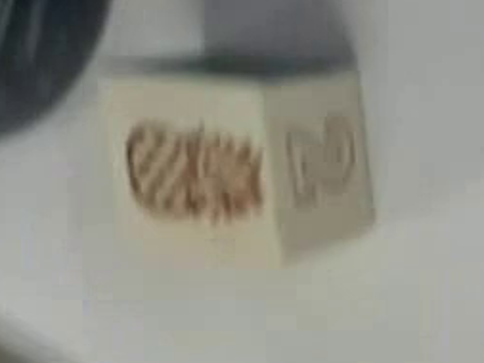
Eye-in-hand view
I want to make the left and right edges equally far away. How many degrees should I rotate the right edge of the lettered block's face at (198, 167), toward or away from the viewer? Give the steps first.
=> Normal (right, down, forward): x=-0.54, y=0.23, z=-0.81
Result: Turn it away from the viewer by 35°.
